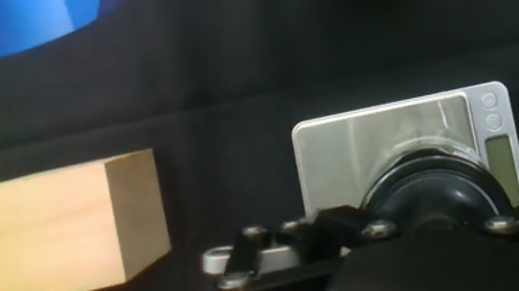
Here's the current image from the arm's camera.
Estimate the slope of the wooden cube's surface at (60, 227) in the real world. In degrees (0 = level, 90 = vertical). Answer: 2 degrees
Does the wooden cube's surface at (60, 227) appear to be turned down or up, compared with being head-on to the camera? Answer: Down
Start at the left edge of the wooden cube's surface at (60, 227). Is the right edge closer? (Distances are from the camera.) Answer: Yes
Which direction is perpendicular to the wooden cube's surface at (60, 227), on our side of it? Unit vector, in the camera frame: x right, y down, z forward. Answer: [-0.20, 0.07, -0.98]
